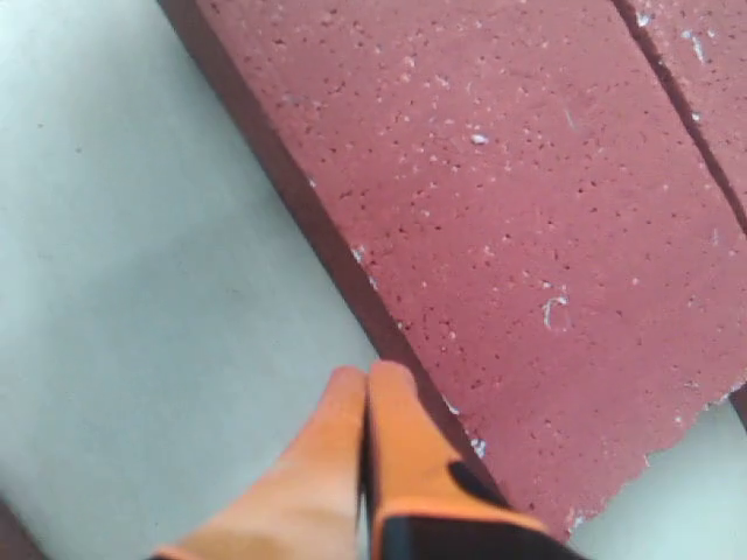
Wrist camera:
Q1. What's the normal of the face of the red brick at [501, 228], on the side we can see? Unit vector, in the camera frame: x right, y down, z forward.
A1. [0.24, -0.03, -0.97]

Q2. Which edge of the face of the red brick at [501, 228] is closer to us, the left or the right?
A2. Left.

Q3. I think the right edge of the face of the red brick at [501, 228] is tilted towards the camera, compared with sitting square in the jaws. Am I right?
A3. No.

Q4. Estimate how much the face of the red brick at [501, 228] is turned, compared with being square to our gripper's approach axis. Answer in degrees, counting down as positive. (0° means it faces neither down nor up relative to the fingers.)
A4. -25

